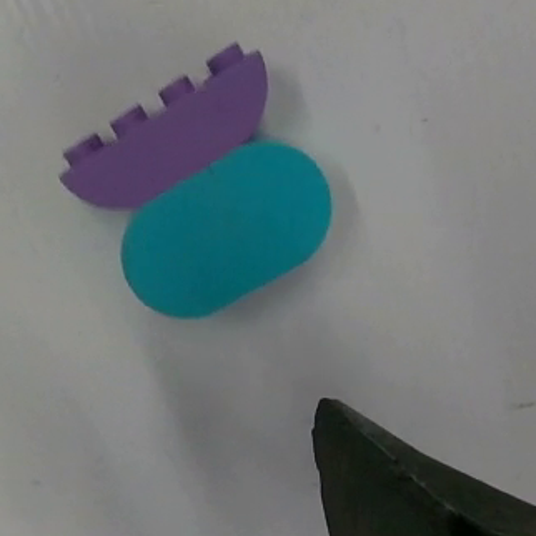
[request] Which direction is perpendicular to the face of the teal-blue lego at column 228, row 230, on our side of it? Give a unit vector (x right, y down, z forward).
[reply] [0.12, 0.29, -0.95]
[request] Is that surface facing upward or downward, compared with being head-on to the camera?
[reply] Down.
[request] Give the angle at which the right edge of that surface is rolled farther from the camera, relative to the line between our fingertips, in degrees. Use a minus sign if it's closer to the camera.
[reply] 0
